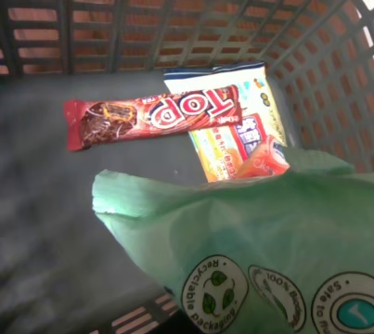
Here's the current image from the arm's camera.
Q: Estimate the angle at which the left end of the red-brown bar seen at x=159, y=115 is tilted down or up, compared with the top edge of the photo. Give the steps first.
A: Ends: left x=61, y=130; right x=240, y=103
Result: Down by 8°
